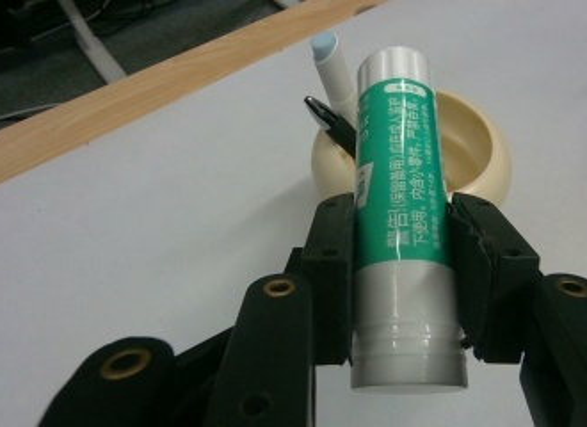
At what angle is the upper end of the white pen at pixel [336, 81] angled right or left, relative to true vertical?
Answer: Left by 16 degrees
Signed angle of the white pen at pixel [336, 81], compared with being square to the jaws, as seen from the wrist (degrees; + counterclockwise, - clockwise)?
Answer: 17
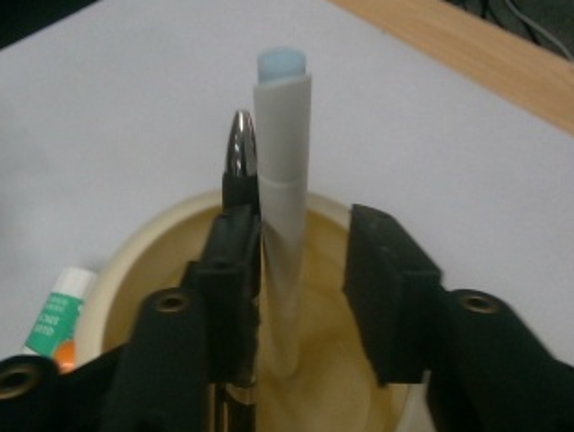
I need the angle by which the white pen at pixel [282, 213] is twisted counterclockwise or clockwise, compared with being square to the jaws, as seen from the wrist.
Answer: Counterclockwise by 4 degrees
